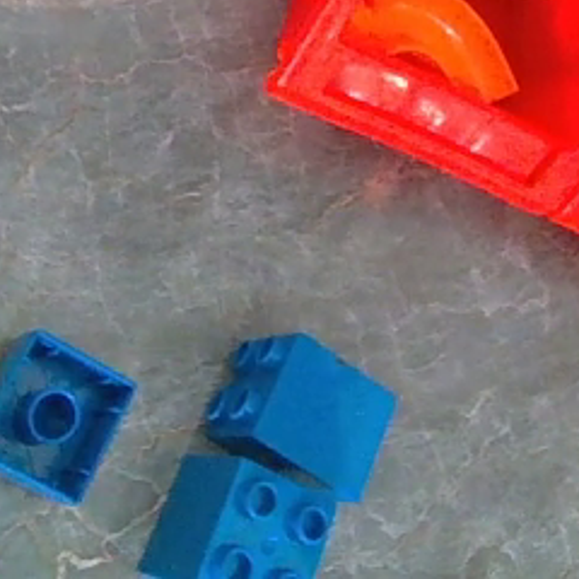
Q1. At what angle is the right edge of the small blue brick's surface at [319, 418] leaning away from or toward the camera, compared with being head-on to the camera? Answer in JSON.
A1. {"direction": "away", "degrees": 31}

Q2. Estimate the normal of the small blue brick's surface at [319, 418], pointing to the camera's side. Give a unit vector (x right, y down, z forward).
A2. (0.48, -0.12, -0.87)

